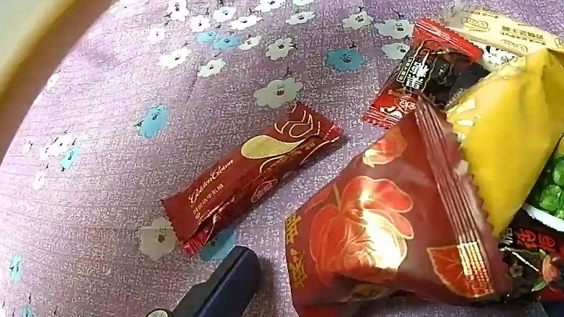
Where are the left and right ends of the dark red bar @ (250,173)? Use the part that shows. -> (173,237) and (330,112)
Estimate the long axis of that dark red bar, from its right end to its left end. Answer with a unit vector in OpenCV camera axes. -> x=-0.79, y=0.60, z=-0.14
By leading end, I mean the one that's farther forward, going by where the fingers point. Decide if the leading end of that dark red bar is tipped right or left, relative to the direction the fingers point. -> Right.
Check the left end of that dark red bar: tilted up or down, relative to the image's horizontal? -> Down.
